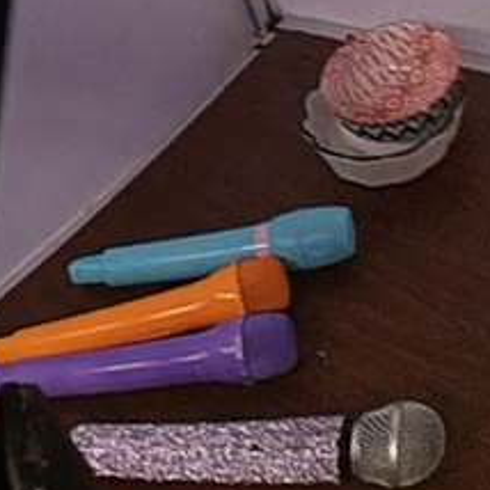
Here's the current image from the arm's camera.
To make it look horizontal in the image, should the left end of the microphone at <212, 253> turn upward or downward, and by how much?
Turn it 10 deg upward.

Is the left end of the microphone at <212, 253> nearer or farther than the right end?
Farther.

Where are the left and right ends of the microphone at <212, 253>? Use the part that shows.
<69, 276> and <353, 223>

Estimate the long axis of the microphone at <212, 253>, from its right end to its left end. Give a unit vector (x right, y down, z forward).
(-0.94, 0.16, 0.32)

